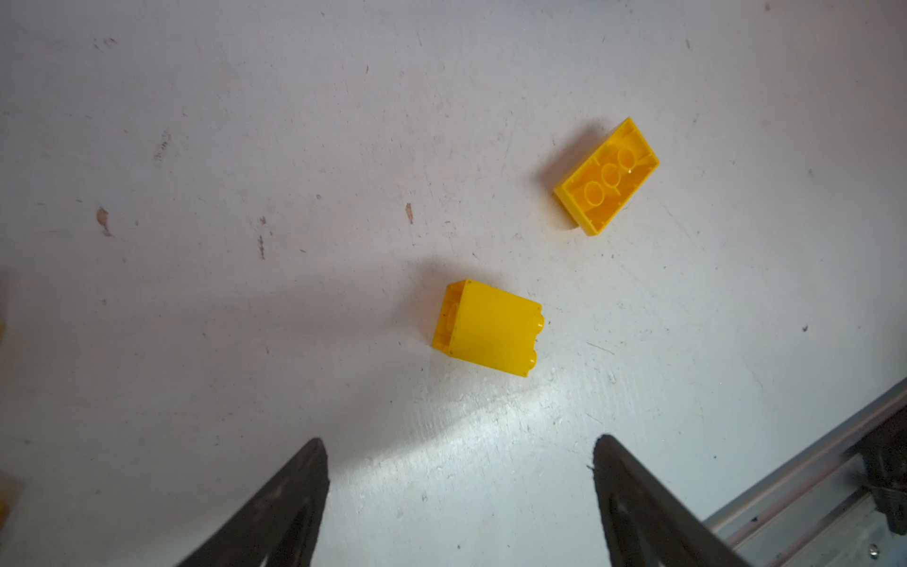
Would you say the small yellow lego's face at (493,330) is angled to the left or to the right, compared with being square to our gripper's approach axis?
right
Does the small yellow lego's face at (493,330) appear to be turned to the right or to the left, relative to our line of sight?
right
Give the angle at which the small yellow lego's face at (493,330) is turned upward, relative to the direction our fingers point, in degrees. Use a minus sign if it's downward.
31
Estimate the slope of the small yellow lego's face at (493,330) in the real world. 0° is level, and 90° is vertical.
1 deg
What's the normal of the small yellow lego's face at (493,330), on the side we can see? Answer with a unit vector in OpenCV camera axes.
(0.27, -0.07, -0.96)
